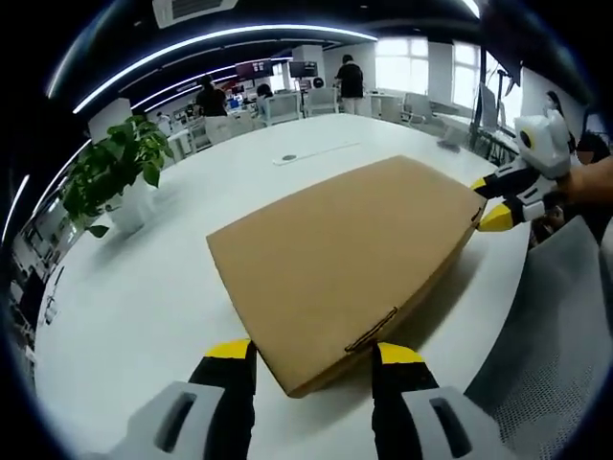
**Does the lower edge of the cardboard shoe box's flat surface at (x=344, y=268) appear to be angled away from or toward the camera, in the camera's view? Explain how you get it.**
Normal (right, down, forward): [-0.11, -0.72, -0.68]
Result: Toward.

